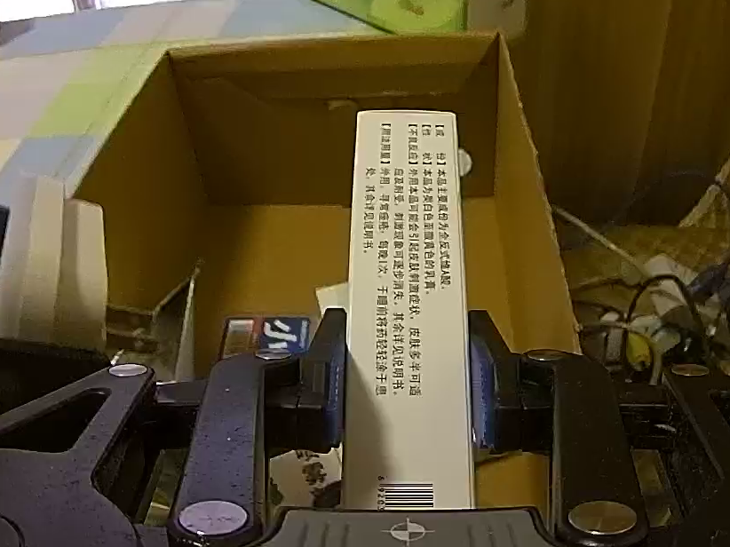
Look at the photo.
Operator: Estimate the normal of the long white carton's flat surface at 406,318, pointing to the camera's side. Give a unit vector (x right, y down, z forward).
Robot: [-0.08, -0.48, -0.88]
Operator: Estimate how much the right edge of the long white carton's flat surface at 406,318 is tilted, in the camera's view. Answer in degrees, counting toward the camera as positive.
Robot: 2
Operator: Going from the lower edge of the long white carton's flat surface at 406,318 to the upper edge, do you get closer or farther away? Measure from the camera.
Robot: farther away
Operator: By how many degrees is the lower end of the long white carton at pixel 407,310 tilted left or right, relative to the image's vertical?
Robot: right by 1°
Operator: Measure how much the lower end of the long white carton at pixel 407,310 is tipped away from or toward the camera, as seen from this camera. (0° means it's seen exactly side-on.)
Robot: toward by 28°
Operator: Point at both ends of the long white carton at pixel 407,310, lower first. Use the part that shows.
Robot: 410,510 and 404,109
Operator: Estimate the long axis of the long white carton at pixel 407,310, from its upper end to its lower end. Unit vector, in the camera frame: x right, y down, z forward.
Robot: [-0.02, 0.88, -0.48]
